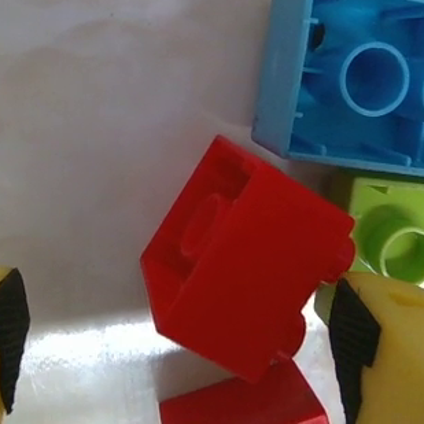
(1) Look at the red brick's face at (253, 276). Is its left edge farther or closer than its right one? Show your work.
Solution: Normal (right, down, forward): [0.14, 0.26, -0.96]
Result: Closer.
